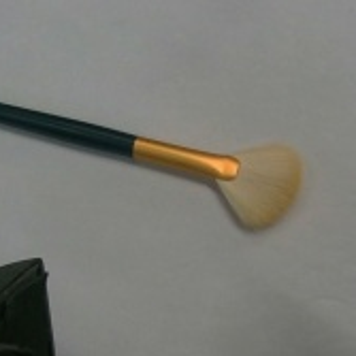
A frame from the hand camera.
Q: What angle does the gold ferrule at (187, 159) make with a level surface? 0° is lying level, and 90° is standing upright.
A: 1 deg
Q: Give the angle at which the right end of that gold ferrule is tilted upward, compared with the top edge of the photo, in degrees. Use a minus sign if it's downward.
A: -12
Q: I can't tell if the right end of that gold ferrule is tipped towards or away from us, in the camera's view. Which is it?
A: towards
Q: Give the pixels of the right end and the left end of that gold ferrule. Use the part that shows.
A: (238, 170) and (134, 148)
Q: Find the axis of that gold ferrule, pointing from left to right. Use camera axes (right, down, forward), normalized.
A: [0.96, 0.20, -0.22]
